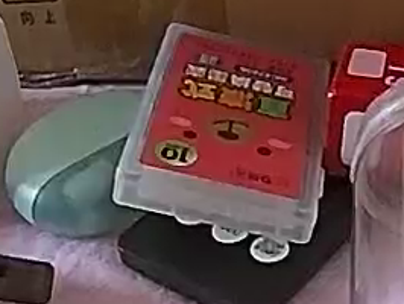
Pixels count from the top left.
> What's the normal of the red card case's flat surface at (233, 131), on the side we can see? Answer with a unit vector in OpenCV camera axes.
x=0.18, y=-0.81, z=-0.56
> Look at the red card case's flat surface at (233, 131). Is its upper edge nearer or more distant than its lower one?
more distant
